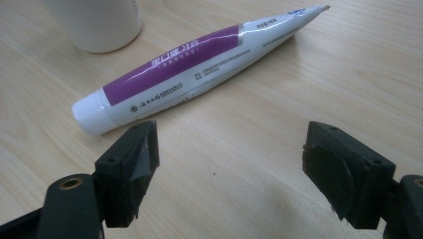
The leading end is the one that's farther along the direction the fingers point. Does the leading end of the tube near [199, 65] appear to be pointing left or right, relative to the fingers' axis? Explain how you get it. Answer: Ends: right [328, 6]; left [78, 122]
Axis, left to right (right, down, forward): [0.88, -0.45, 0.16]
Fingers: [-0.01, -0.31, 0.95]
Result: Right.
